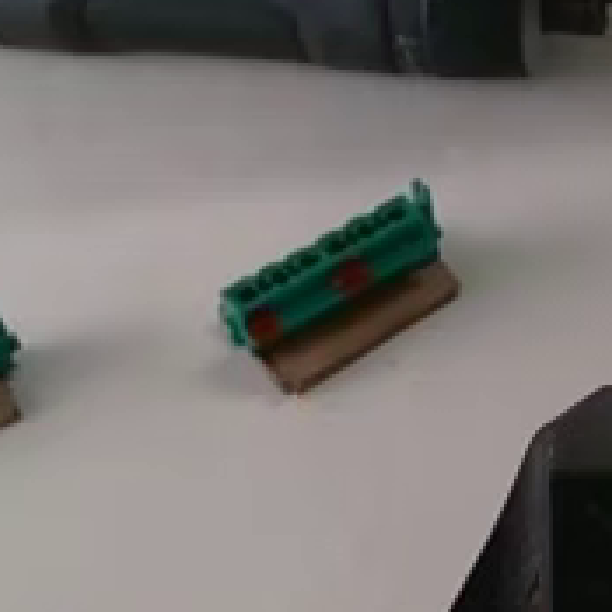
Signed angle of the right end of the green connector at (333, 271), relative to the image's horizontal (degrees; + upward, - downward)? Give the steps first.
Ends: right (440, 217); left (224, 326)
Result: 27
